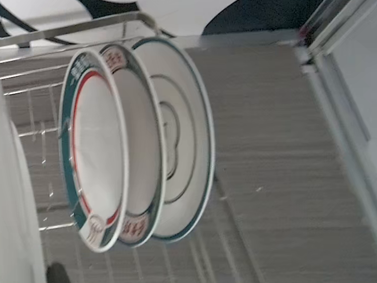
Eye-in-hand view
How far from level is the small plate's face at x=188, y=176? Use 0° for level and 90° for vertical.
70°
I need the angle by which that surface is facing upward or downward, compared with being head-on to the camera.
7° upward
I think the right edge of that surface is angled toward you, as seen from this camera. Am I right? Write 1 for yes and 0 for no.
1
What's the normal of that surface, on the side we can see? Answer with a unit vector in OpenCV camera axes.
x=-0.82, y=-0.10, z=-0.56
